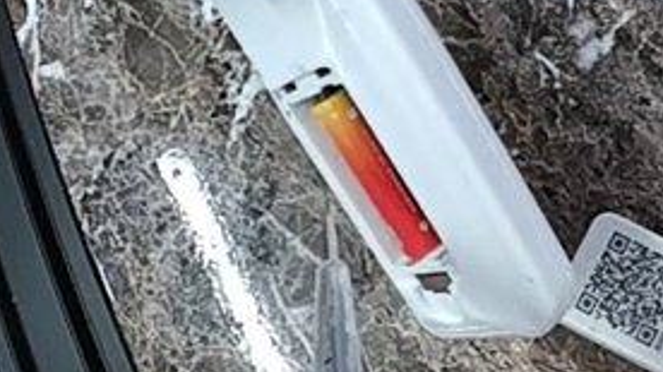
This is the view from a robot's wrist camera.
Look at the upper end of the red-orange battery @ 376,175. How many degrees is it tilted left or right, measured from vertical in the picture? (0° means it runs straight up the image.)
33° left

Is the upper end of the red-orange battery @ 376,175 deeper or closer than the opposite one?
closer

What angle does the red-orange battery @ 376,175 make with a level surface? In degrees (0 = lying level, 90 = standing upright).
37°

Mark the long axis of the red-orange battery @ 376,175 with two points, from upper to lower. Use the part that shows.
324,95 and 428,256

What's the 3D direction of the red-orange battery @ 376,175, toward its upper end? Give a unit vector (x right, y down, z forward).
x=-0.53, y=-0.80, z=-0.28

